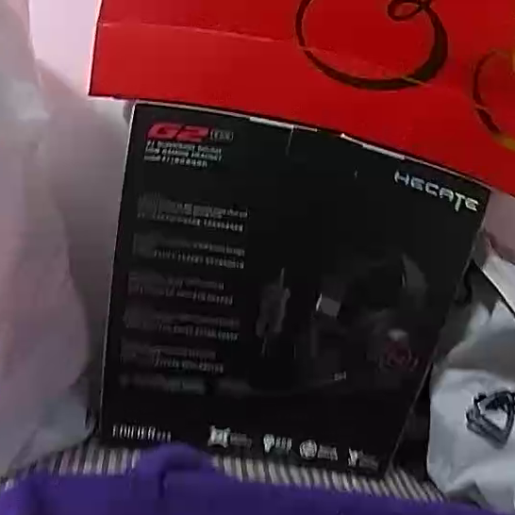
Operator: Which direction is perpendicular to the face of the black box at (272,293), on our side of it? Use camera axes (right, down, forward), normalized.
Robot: [0.12, 0.22, -0.97]
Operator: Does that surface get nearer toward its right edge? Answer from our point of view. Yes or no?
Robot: No
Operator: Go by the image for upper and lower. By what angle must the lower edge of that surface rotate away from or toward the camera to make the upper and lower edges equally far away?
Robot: Turn it 17 degrees toward the camera
